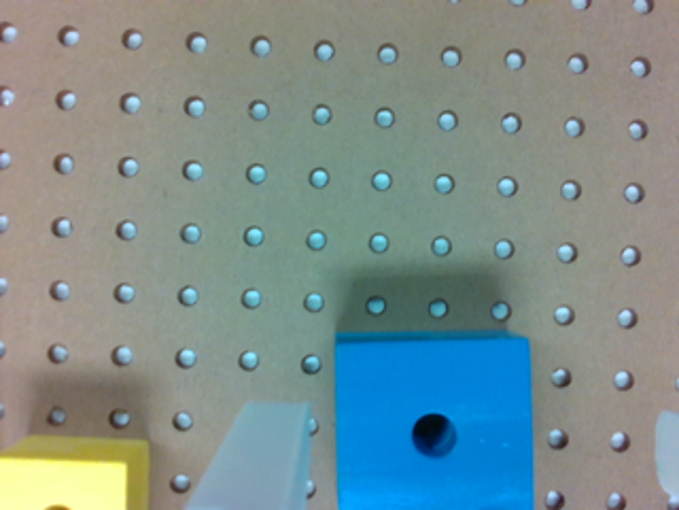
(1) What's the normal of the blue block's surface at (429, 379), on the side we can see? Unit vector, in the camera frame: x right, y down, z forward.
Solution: x=0.00, y=0.03, z=-1.00
